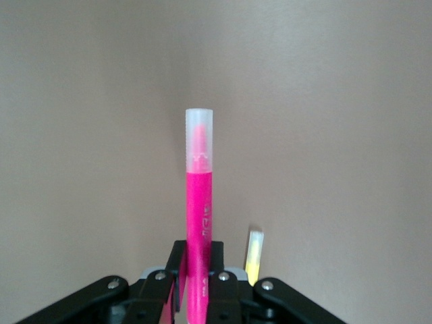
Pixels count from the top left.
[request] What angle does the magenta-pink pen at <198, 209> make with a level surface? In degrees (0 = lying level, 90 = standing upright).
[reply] 3 degrees
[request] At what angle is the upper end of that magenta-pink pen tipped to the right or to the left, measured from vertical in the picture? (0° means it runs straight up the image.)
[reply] 1 degree right
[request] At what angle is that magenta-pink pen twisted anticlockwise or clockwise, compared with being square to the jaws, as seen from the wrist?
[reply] 2 degrees clockwise
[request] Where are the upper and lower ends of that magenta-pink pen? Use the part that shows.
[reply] <200, 108> and <197, 323>
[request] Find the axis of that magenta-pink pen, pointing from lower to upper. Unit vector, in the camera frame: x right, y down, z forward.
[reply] x=0.01, y=-1.00, z=-0.06
